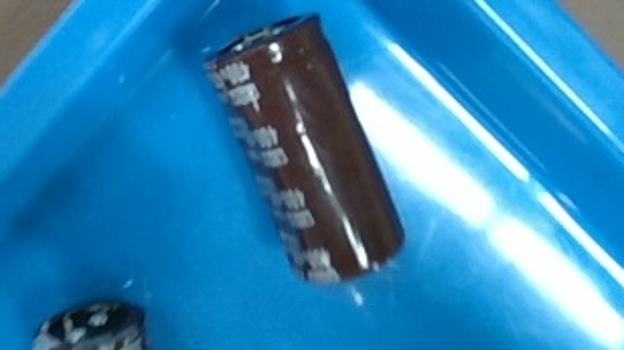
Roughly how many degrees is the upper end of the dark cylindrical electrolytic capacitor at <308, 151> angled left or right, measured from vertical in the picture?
left by 20 degrees
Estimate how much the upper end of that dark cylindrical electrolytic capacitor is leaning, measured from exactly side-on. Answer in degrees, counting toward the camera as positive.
16
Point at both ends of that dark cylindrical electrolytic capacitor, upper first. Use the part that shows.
<262, 28> and <354, 275>
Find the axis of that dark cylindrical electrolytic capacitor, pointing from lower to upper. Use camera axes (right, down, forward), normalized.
(-0.33, -0.90, -0.29)
